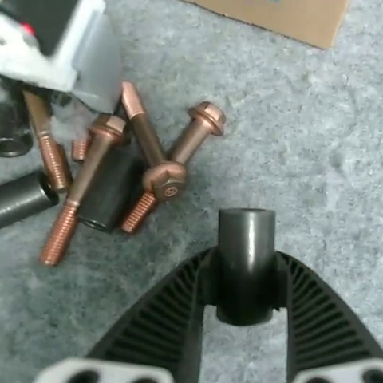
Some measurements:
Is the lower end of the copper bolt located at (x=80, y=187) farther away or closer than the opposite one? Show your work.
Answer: Ends: lower (x=46, y=264); upper (x=113, y=115)
Axis, upper to lower (right, down, forward): x=-0.32, y=0.92, z=-0.22
Result: closer
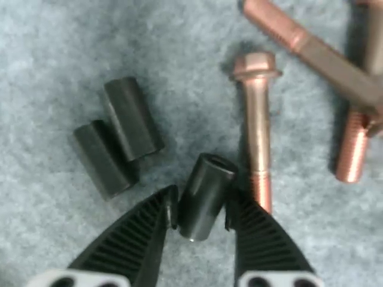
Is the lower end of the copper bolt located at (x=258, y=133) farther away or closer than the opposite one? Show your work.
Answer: Ends: lower (x=262, y=213); upper (x=254, y=52)
Axis, upper to lower (right, down, forward): x=0.10, y=0.97, z=0.22
Result: farther away
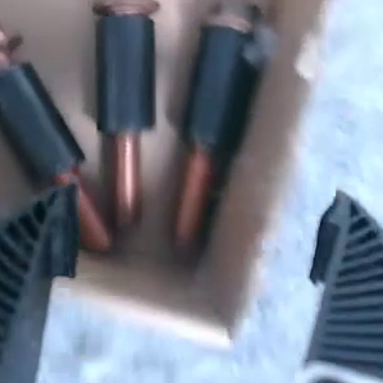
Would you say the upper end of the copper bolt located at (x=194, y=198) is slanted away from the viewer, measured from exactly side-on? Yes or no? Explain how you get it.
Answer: Ends: upper (x=203, y=147); lower (x=184, y=250)
Axis, lower to upper (right, down, forward): x=0.18, y=-0.96, z=-0.22
Result: no
